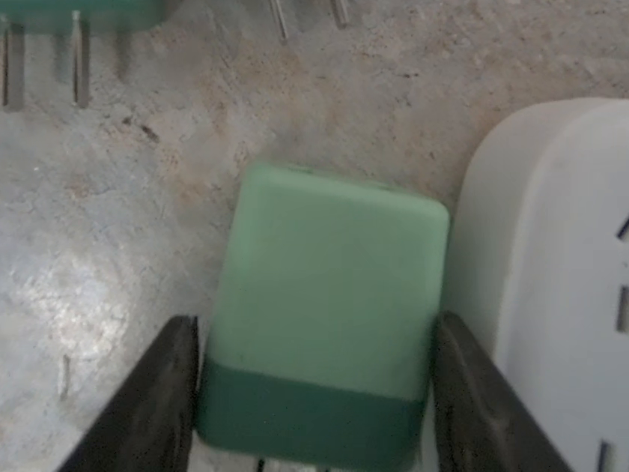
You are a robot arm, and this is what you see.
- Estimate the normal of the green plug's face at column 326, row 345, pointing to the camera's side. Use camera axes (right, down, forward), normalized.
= [0.04, 0.18, -0.98]
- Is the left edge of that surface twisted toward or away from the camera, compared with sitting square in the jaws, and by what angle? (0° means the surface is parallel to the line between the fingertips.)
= Toward the camera by 1°.
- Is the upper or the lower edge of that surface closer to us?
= The upper edge.
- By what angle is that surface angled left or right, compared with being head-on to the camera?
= Right by 4°.
